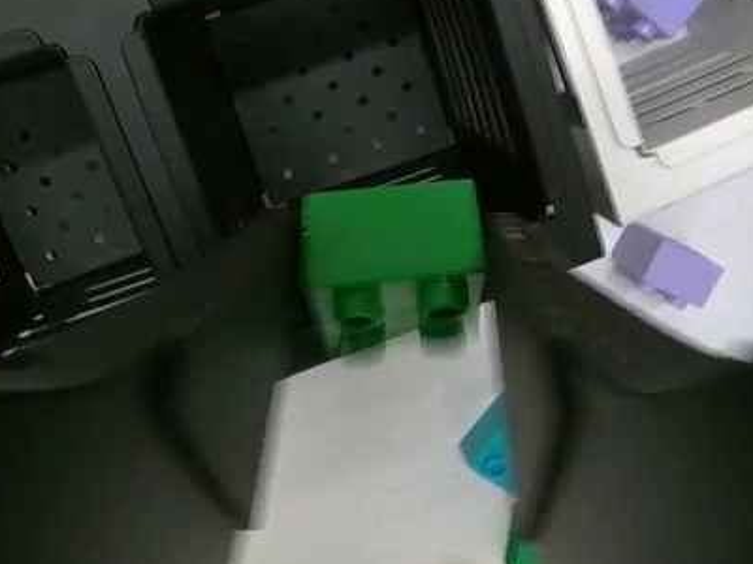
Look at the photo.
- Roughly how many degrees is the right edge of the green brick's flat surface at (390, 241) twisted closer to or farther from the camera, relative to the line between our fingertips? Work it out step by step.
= Normal (right, down, forward): [-0.06, -0.29, -0.95]
Line between the fingertips: [1.00, 0.01, -0.06]
Result: 0 degrees
